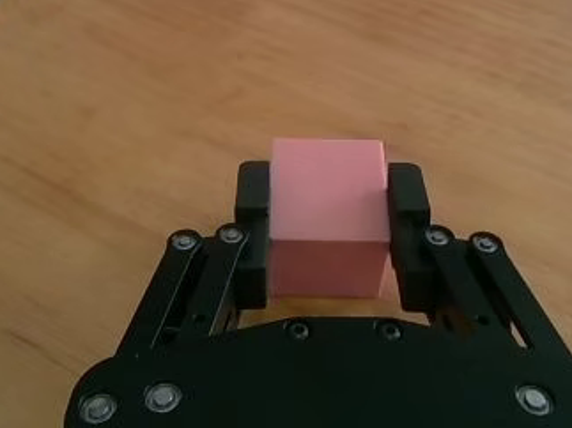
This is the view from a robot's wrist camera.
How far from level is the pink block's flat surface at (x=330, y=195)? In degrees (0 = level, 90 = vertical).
4°
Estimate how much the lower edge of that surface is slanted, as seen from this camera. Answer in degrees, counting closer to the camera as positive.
36
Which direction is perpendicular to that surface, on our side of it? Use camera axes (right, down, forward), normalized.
(-0.03, -0.56, -0.83)
